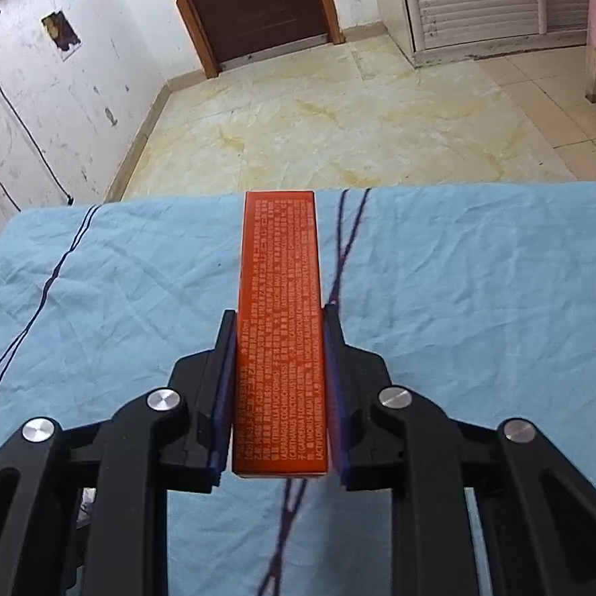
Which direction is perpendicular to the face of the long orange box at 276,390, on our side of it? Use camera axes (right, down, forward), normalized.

(0.04, -0.39, -0.92)

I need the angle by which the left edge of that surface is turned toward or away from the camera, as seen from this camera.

0°

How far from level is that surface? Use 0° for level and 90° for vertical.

20°

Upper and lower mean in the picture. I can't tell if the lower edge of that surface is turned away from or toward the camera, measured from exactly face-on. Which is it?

toward the camera

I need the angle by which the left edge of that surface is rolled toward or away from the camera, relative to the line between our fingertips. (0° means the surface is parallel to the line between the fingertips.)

0°

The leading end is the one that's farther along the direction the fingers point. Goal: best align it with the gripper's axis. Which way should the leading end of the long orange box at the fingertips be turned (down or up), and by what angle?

turn it 39° down

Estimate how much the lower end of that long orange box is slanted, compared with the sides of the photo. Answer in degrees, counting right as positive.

0

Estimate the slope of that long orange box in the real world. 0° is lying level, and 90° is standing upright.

9°

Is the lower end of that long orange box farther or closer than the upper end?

closer

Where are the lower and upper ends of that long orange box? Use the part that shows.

277,476 and 279,192

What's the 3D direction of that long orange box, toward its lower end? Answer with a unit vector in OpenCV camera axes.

(0.02, 0.90, -0.43)

